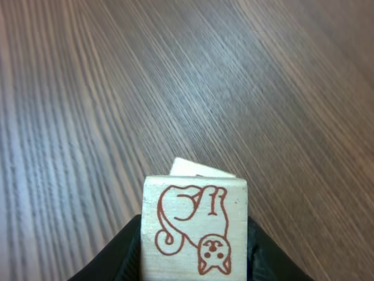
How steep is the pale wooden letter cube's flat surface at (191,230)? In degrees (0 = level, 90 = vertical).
8°
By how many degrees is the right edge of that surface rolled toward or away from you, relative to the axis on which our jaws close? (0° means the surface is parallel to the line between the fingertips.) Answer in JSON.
{"direction": "toward", "degrees": 6}
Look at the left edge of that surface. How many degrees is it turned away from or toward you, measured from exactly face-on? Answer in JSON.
{"direction": "away", "degrees": 7}
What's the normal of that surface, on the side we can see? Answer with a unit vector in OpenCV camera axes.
[-0.14, -0.16, -0.98]
